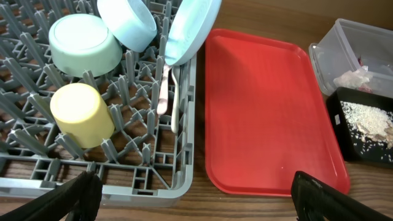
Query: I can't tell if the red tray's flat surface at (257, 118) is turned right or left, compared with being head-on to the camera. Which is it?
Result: Right
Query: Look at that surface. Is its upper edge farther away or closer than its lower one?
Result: Farther away
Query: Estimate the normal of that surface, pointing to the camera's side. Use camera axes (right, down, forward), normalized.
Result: x=0.21, y=-0.46, z=-0.86
